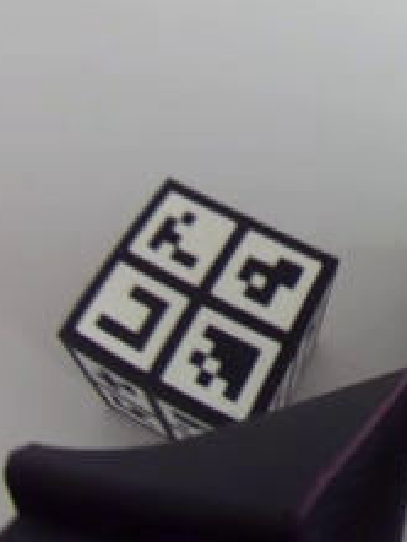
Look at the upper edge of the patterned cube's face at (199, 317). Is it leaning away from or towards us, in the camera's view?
away from us
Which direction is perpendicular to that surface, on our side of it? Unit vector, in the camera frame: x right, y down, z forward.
(-0.05, -0.49, -0.87)
